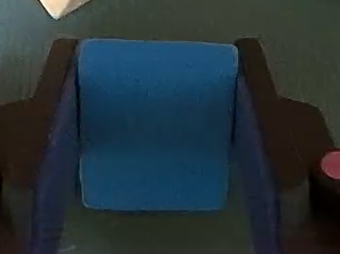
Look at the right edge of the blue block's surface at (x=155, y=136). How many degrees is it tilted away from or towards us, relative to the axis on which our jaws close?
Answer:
towards by 1°
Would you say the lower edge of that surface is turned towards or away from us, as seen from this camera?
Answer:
away
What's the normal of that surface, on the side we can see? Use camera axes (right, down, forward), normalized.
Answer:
x=0.01, y=0.53, z=-0.85
